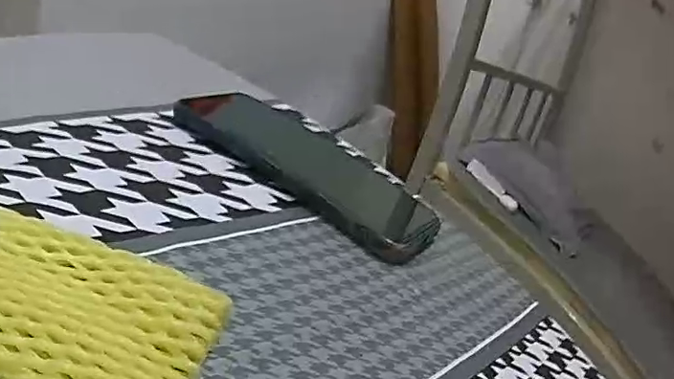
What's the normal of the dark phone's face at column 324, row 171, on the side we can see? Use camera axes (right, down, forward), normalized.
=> (0.37, -0.84, -0.40)
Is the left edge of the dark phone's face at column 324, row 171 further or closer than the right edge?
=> closer
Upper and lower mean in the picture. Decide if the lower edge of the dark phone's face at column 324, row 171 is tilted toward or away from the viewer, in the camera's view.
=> toward
